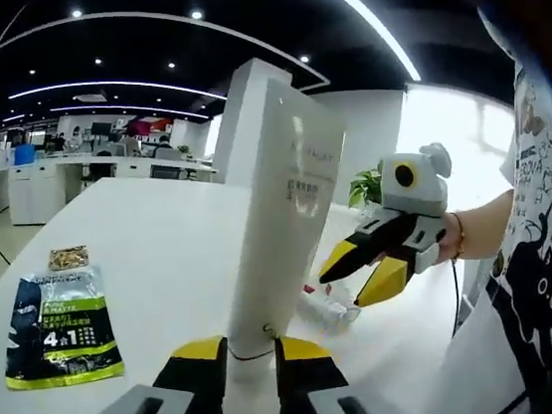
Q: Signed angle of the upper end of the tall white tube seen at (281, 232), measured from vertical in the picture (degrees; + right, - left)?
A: 13
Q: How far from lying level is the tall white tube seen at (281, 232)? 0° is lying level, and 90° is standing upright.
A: 86 deg
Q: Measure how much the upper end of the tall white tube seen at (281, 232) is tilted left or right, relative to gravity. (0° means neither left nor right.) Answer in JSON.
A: {"direction": "left", "degrees": 2}
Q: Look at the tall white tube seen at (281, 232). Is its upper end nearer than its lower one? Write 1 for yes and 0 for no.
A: 1
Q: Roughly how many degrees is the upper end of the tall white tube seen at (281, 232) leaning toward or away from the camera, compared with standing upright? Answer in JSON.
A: {"direction": "toward", "degrees": 3}
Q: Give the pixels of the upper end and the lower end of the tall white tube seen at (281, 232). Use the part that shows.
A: (310, 85) and (241, 378)
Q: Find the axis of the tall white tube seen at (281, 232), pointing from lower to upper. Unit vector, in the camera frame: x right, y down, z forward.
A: x=0.20, y=-0.95, z=-0.23
